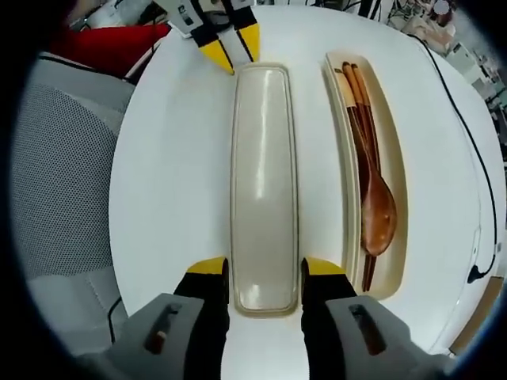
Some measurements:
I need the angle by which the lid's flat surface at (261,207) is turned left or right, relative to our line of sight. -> 4 degrees left
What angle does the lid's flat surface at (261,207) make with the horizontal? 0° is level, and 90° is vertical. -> 3 degrees
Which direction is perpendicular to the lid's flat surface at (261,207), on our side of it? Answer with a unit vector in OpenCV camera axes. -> x=-0.12, y=-0.13, z=-0.98
